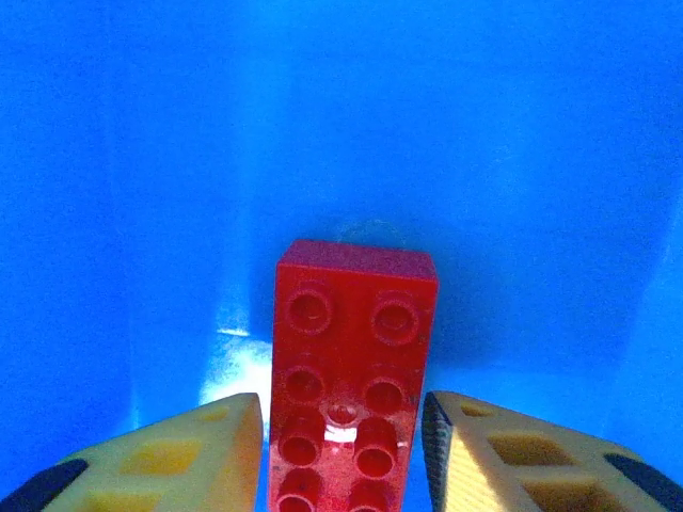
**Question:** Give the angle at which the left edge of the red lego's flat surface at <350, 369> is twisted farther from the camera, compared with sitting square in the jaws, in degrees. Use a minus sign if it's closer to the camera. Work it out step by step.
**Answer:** Normal (right, down, forward): [-0.09, 0.24, -0.97]
Line between the fingertips: [1.00, -0.01, 0.00]
Result: 6

